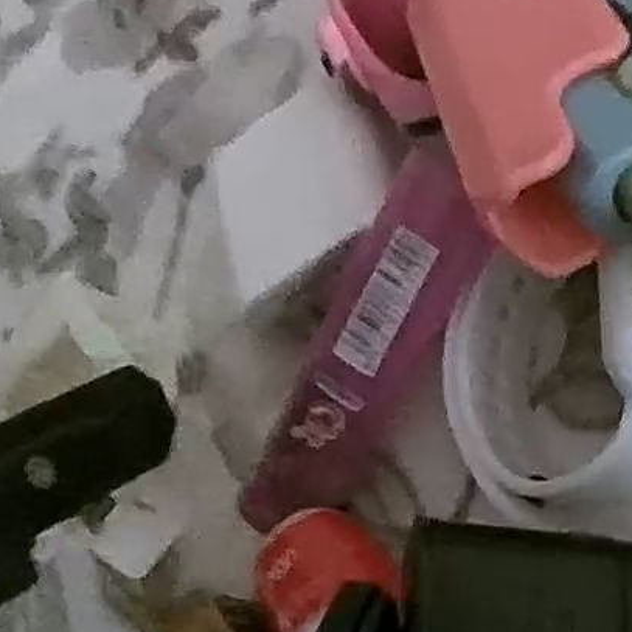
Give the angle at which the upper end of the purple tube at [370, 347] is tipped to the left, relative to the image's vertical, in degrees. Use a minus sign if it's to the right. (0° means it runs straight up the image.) -27
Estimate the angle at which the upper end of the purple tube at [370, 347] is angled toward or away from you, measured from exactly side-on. 23° toward me
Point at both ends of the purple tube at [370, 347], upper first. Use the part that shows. [471, 158] and [276, 539]
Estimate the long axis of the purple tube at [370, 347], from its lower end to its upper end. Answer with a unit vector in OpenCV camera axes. (0.41, -0.84, -0.37)
